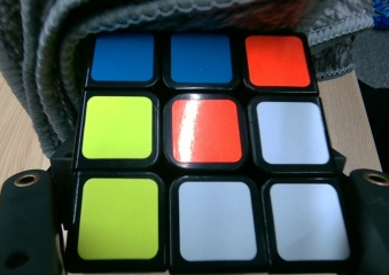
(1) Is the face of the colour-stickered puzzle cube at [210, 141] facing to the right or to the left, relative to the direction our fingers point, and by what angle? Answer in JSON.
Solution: {"direction": "left", "degrees": 2}
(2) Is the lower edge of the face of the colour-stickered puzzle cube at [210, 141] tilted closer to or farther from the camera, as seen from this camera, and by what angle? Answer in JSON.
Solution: {"direction": "closer", "degrees": 16}
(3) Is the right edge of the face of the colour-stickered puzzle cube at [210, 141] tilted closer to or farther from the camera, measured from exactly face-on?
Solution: Farther
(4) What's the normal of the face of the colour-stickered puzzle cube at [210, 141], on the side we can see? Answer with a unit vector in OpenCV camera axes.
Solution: x=0.08, y=-0.29, z=-0.95
